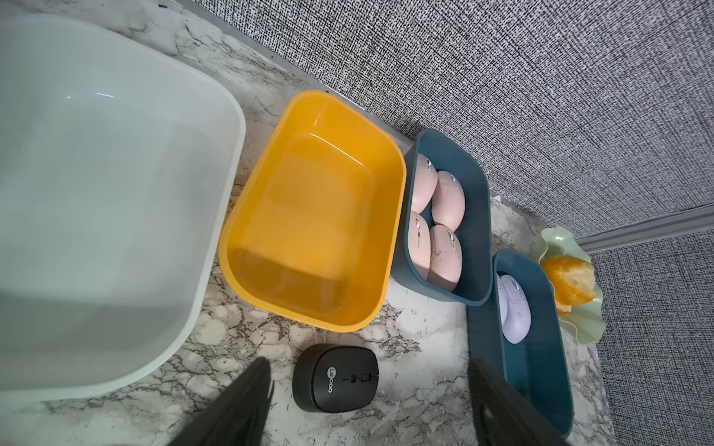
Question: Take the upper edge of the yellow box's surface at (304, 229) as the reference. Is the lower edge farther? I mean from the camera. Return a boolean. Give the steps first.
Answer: Normal (right, down, forward): (0.48, -0.31, -0.82)
Result: False

